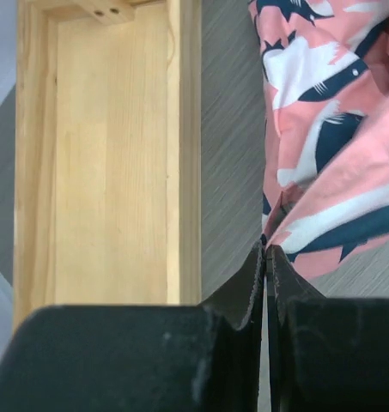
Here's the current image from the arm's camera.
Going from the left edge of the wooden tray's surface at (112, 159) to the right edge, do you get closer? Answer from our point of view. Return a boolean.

True

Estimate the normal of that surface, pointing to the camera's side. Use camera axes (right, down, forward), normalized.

(-0.47, -0.03, -0.88)

